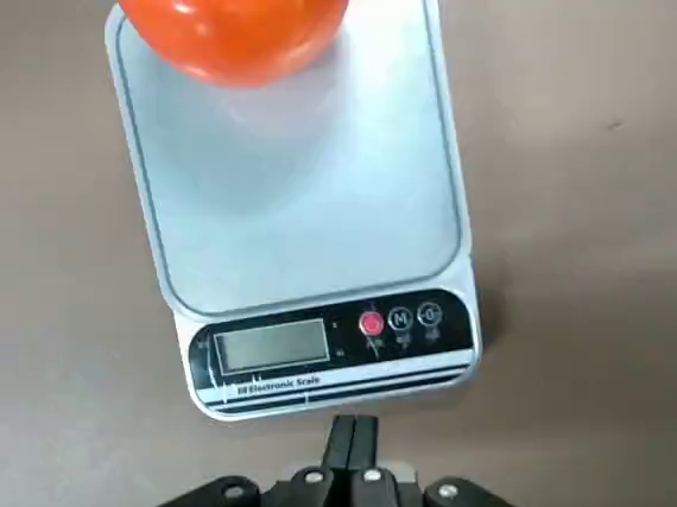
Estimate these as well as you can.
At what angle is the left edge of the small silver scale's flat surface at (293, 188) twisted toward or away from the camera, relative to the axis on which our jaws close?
3° toward the camera

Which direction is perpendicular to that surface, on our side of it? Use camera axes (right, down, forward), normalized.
[-0.06, 0.01, -1.00]

